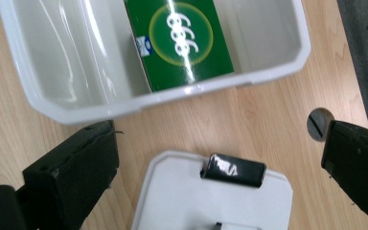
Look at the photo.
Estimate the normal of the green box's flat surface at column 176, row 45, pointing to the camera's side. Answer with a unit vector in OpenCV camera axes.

(0.11, -0.01, -0.99)

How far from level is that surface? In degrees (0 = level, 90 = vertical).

3 degrees

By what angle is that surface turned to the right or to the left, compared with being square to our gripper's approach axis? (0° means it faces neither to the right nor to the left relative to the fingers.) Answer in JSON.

{"direction": "right", "degrees": 11}

